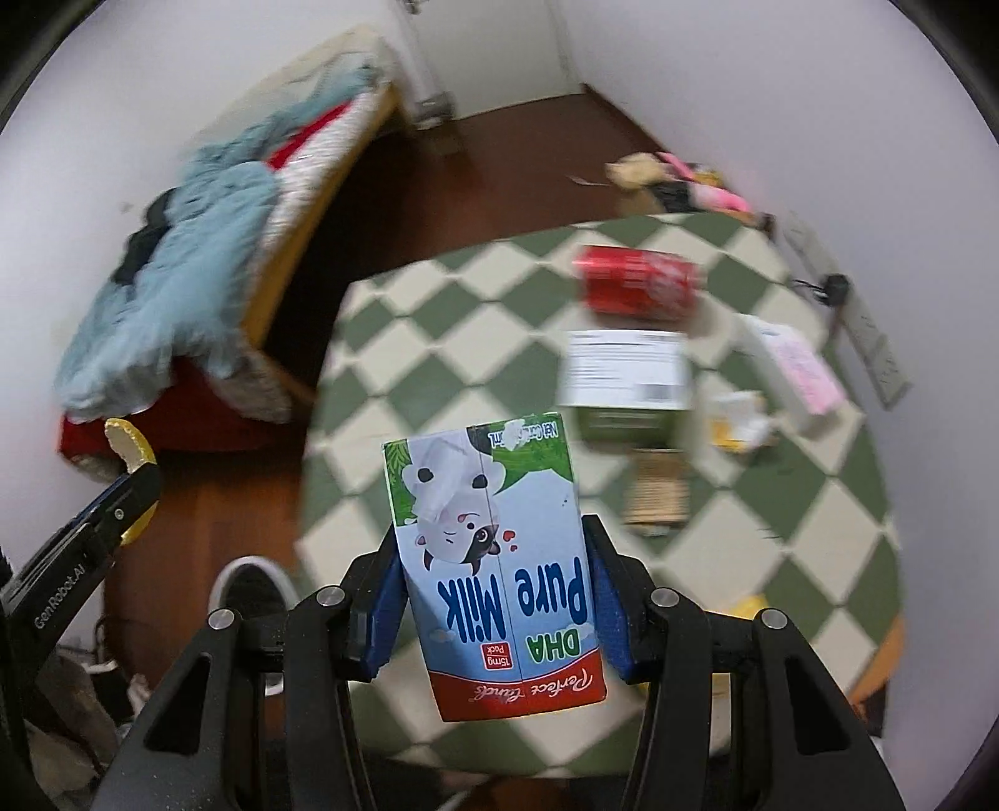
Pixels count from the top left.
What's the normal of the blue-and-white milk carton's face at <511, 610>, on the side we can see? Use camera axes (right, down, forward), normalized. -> [-0.06, -0.24, -0.97]
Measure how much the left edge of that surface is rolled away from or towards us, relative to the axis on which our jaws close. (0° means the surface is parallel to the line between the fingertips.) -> away from us by 4 deg
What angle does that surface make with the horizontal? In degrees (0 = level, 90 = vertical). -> 19 deg
